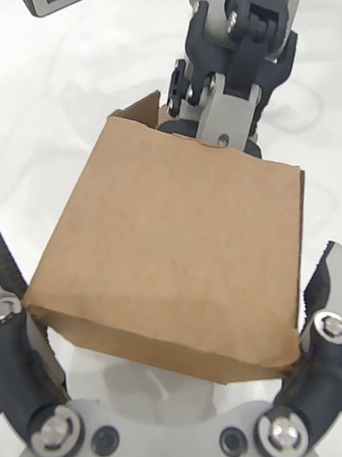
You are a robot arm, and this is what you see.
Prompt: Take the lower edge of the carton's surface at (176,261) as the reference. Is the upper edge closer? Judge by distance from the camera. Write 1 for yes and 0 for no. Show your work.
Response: Normal (right, down, forward): [0.12, -0.49, -0.86]
Result: 0

